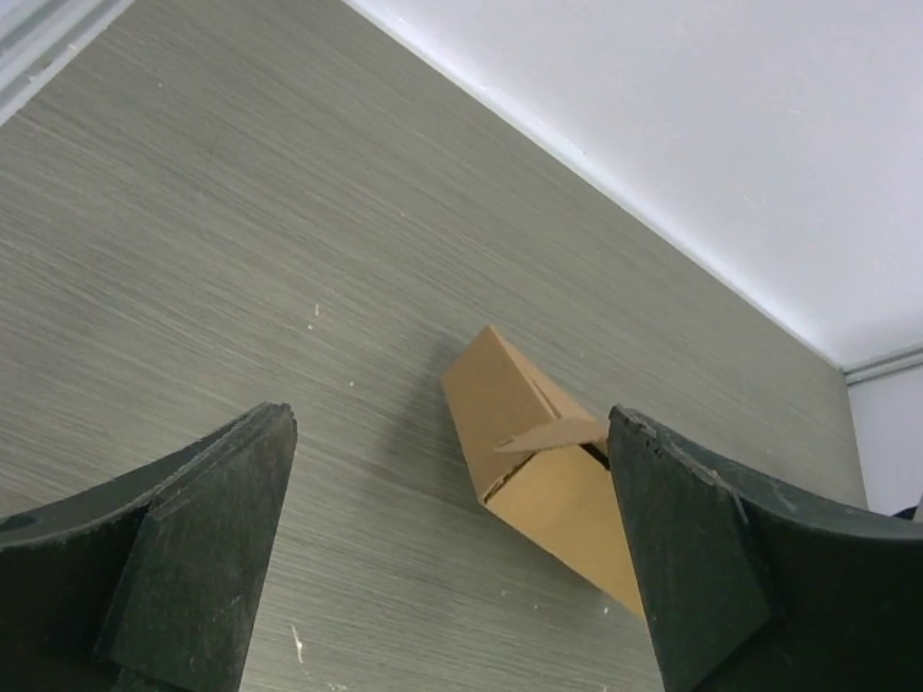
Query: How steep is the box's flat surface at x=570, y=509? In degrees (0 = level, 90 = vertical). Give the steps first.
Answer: Normal (right, down, forward): [0.00, 0.27, -0.96]
Up: [0.53, -0.36, -0.77]
Result: 50 degrees
